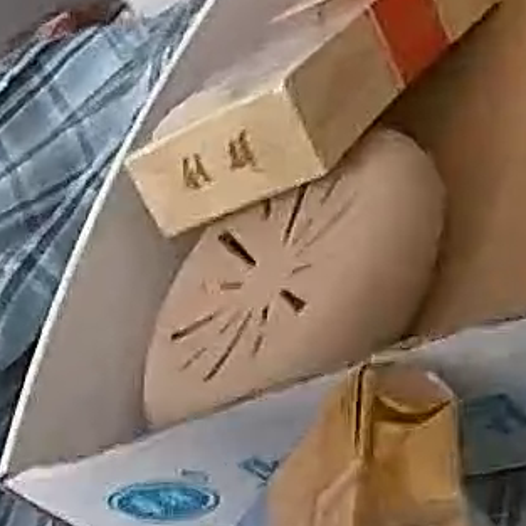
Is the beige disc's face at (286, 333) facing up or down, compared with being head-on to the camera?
Up.
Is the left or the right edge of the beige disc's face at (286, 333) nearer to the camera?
Right.
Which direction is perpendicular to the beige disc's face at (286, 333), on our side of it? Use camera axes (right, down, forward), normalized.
x=-0.62, y=-0.64, z=-0.46
